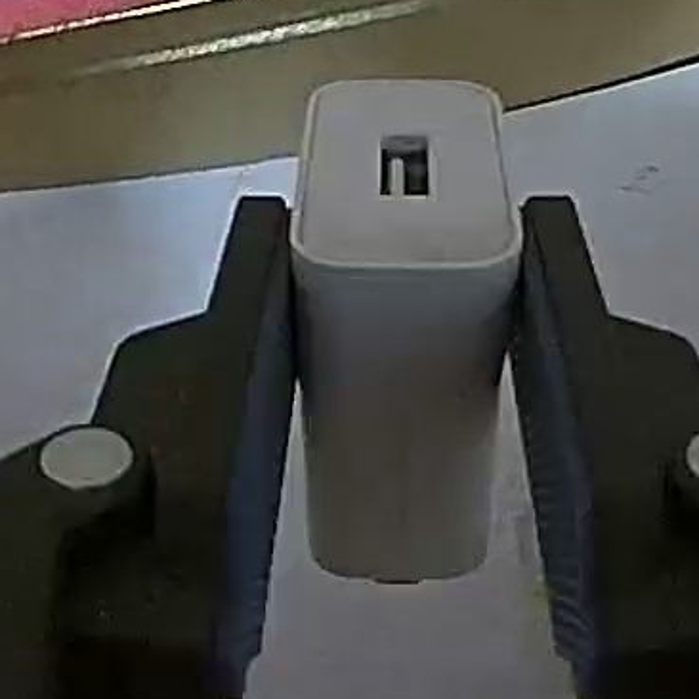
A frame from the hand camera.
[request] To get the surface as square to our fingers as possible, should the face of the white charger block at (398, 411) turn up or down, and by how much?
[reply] Turn it 3 degrees up
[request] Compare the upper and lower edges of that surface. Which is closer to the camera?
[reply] The upper edge
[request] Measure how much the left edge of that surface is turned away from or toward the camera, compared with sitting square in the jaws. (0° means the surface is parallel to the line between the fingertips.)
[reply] 1 degree away from the camera
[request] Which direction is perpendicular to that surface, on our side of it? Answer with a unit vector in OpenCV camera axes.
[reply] (-0.04, 0.61, -0.79)
